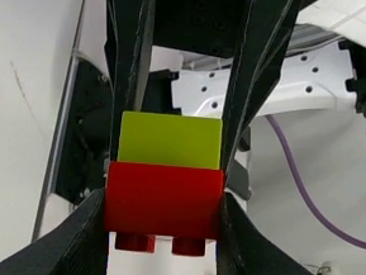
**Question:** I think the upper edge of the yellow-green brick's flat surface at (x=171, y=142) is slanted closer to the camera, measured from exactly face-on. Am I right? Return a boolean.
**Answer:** False

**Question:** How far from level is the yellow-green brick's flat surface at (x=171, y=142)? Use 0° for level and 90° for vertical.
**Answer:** 61°

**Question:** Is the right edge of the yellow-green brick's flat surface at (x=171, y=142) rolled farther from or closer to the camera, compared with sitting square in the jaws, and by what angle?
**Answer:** 2° farther from the camera

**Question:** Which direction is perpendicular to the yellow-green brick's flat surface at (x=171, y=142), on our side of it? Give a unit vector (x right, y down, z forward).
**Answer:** (0.02, -0.18, -0.98)

